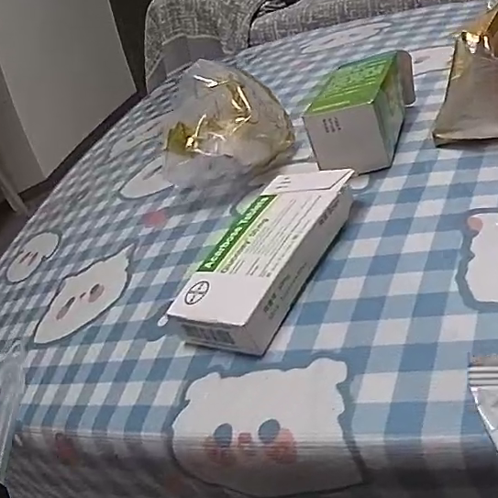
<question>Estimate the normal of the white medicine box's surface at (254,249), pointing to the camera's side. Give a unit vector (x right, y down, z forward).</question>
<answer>[-0.44, -0.75, -0.49]</answer>
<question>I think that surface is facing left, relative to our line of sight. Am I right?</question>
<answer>yes</answer>
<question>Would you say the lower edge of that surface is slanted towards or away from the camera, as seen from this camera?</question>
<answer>towards</answer>
